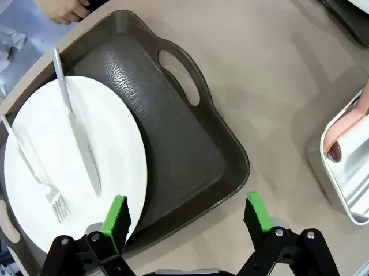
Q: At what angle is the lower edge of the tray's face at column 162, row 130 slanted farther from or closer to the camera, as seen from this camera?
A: 8° closer to the camera.
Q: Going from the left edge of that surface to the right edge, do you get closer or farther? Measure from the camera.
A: Closer.
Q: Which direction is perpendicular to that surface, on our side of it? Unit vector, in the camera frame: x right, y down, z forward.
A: x=-0.12, y=-0.10, z=-0.99
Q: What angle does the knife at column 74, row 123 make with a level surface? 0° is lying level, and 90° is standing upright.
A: 9°.
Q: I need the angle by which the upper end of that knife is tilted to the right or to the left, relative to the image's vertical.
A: 18° to the left.
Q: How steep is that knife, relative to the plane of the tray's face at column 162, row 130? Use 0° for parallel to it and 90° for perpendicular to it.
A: 8°.
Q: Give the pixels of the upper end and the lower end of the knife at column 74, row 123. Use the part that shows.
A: column 53, row 47 and column 103, row 195
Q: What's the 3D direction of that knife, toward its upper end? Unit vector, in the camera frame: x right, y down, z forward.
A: x=-0.39, y=-0.92, z=0.00
